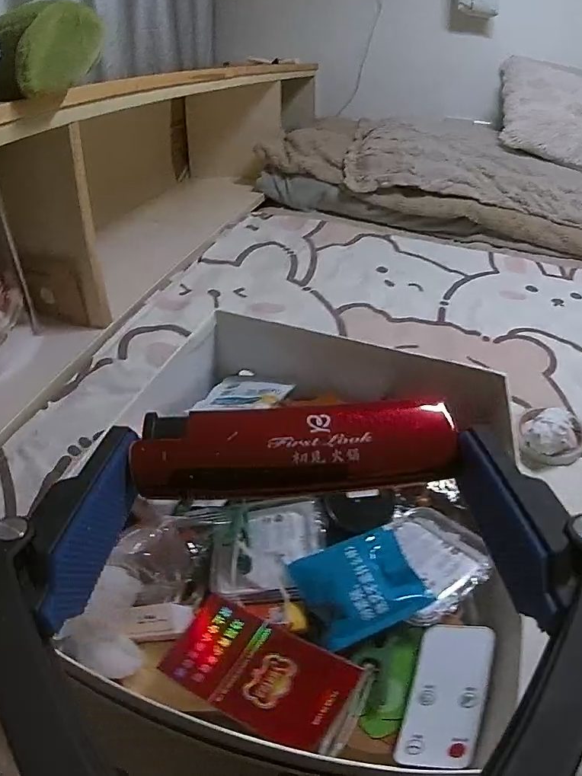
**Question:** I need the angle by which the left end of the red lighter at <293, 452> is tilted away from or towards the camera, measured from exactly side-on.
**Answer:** 5° towards the camera

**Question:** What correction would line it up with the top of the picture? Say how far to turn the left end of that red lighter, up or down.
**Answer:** turn it 4° up

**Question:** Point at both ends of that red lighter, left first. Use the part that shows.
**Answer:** <129, 457> and <457, 435>

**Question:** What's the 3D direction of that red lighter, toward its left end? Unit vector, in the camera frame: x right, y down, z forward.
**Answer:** (-1.00, 0.06, -0.07)

